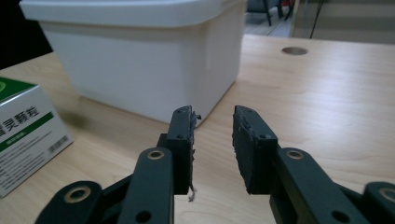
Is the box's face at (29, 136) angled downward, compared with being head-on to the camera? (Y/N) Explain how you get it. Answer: Normal (right, down, forward): (0.92, 0.23, -0.31)
Result: Y
